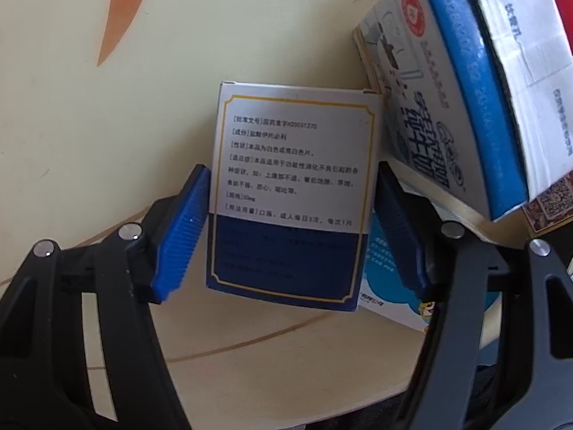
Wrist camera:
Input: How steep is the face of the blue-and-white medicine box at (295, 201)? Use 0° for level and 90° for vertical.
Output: 13 degrees.
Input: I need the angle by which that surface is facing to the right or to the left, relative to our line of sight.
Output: To the left by 10 degrees.
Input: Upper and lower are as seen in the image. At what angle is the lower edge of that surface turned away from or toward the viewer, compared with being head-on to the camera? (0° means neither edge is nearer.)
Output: Away from the viewer by 11 degrees.
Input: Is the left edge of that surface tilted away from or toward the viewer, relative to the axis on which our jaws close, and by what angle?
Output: Away from the viewer by 11 degrees.
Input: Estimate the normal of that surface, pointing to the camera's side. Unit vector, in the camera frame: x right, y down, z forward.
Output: [-0.21, 0.23, -0.95]
